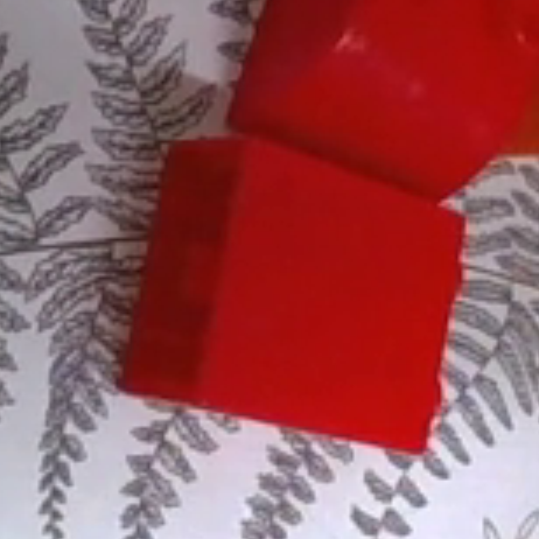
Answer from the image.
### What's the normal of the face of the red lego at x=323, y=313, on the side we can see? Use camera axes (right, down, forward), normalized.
(0.64, 0.03, -0.77)

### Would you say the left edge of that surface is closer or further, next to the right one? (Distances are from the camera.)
Closer

